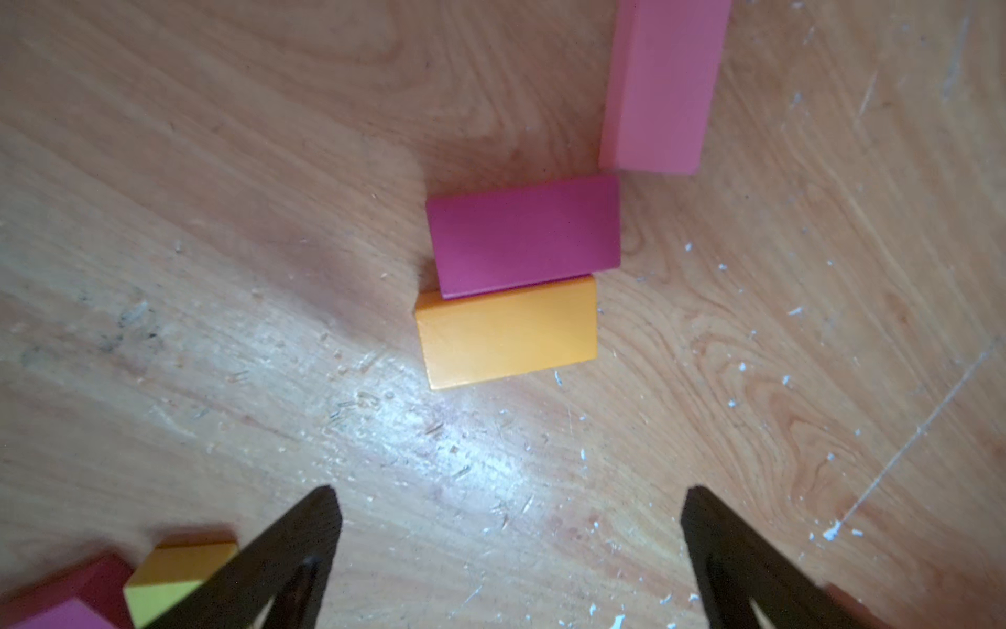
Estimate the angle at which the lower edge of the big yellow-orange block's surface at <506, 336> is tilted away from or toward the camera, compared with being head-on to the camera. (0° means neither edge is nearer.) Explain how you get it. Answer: Normal (right, down, forward): x=0.18, y=0.33, z=-0.93
Result: Away by 23 degrees.
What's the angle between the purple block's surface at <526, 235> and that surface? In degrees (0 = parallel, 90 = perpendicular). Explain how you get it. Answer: Normal (right, down, forward): x=0.17, y=0.35, z=-0.92
Other normal: x=0.18, y=0.33, z=-0.93
Result: 1 degree.
